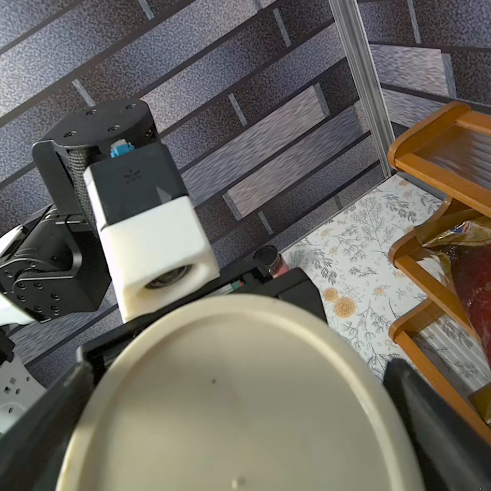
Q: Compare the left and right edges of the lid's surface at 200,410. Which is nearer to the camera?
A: the right edge
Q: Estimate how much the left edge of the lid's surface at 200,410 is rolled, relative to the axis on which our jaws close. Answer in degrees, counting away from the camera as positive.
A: 6
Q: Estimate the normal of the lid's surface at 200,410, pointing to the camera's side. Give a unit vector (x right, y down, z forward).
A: x=-0.08, y=-0.24, z=-0.97
